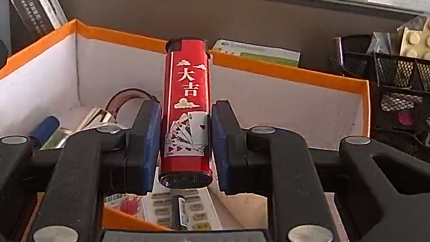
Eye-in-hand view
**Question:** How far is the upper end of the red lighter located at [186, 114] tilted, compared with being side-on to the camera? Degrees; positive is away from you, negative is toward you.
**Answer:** 51

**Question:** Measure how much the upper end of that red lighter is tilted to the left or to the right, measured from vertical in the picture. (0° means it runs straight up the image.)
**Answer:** right by 2°

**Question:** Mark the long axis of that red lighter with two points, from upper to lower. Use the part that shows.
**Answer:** [189, 38] and [183, 189]

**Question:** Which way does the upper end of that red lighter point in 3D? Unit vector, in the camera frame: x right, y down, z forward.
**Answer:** x=-0.03, y=-0.67, z=0.74

